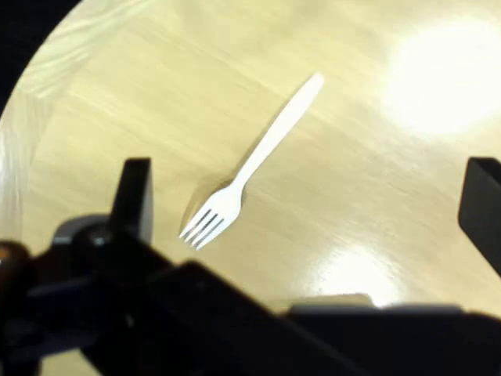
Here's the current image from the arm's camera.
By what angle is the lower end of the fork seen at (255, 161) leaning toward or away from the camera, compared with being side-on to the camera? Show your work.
Ends: lower (190, 247); upper (320, 75)
Axis, upper to lower (right, down, forward): [-0.60, 0.80, -0.01]
Result: 3 deg toward the camera
